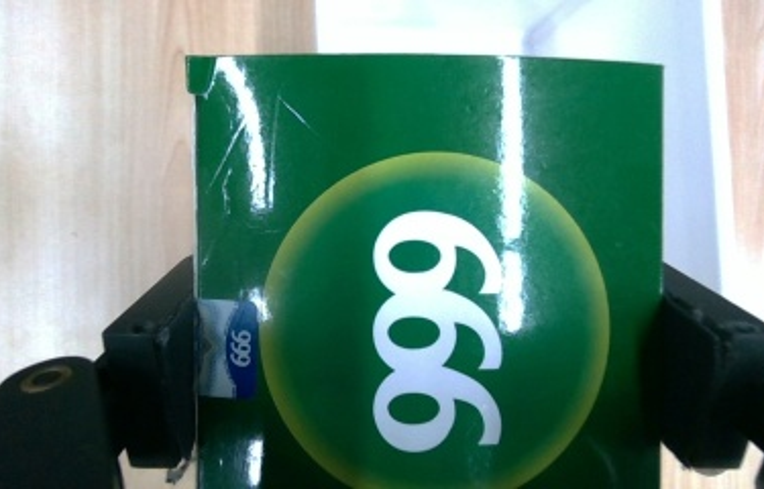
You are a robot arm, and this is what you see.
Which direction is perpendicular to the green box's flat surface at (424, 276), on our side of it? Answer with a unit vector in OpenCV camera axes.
[0.02, 0.04, -1.00]

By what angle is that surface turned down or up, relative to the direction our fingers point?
16° up

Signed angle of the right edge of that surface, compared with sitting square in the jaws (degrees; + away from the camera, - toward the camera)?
0

